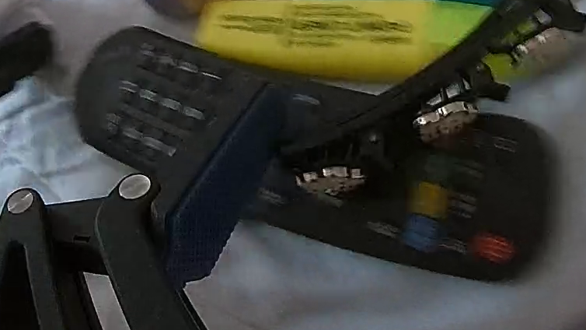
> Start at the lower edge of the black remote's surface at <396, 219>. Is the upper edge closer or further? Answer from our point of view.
Further.
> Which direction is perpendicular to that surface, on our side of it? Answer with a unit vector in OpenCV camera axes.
x=-0.27, y=-0.27, z=-0.92
